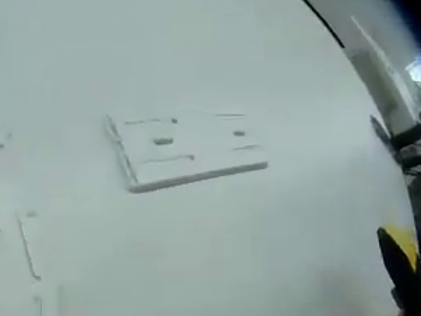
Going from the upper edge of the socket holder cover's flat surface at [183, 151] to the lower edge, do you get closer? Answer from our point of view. Yes
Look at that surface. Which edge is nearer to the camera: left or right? The left edge
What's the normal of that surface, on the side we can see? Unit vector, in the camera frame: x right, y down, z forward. x=0.55, y=-0.42, z=-0.72
